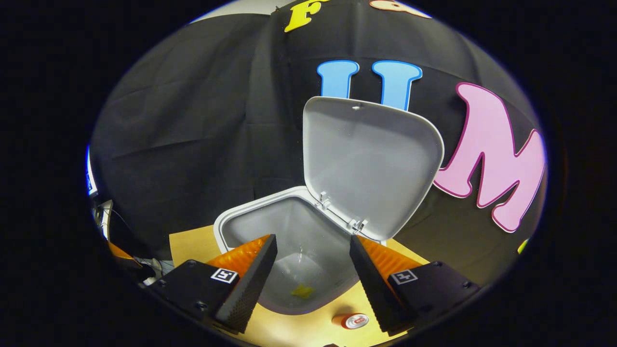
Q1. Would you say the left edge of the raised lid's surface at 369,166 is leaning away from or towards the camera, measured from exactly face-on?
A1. Away from the camera.

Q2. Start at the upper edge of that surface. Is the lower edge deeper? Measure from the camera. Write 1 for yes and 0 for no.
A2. 1

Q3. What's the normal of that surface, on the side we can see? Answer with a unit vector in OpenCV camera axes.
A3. (-0.76, 0.31, -0.56)

